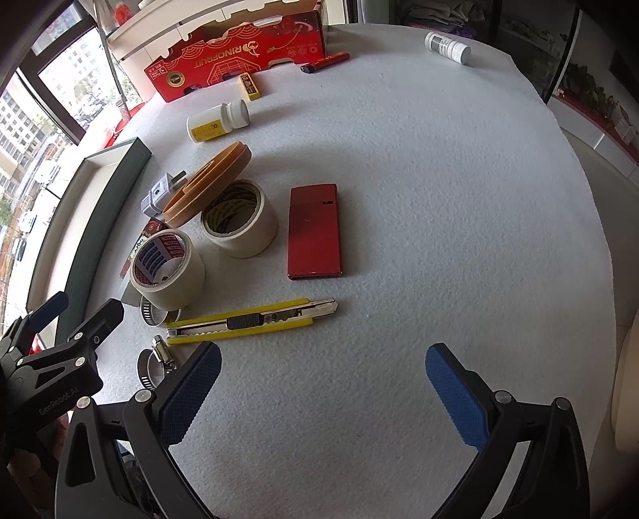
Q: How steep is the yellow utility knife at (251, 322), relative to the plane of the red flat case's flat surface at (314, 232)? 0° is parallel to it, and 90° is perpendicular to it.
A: 1 degree
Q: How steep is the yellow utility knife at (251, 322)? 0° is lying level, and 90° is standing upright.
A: 0 degrees
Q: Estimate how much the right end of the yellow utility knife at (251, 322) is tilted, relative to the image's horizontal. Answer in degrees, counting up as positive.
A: 10
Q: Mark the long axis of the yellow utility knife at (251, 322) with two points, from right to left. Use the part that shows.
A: (337, 305) and (165, 335)
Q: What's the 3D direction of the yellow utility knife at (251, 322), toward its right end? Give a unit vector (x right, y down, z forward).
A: [0.97, -0.22, -0.06]
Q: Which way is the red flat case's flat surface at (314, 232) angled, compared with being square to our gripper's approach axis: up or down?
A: Up
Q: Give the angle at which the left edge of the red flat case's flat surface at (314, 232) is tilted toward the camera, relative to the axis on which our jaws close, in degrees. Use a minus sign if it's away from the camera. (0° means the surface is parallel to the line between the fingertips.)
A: -8
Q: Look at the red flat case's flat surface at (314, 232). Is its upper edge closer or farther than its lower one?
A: Farther
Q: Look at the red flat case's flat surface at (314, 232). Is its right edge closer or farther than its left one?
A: Closer
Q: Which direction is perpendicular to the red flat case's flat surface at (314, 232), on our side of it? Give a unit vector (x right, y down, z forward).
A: [-0.15, -0.35, -0.92]
